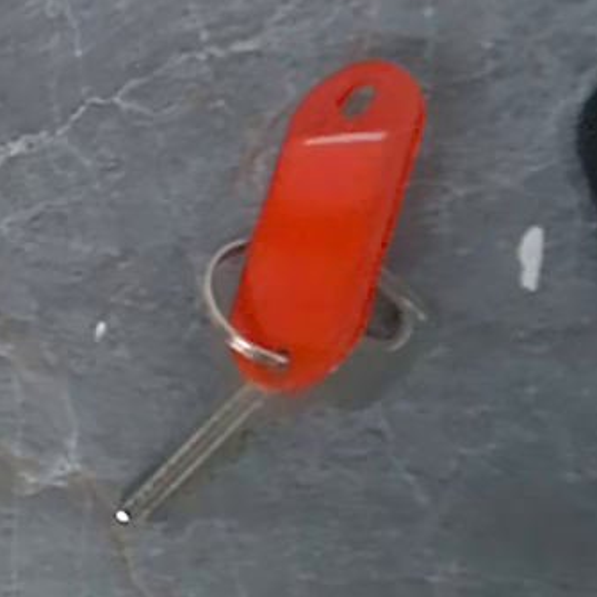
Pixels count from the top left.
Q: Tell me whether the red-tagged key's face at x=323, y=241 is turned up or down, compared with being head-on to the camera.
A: up
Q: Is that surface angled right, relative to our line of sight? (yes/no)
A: no
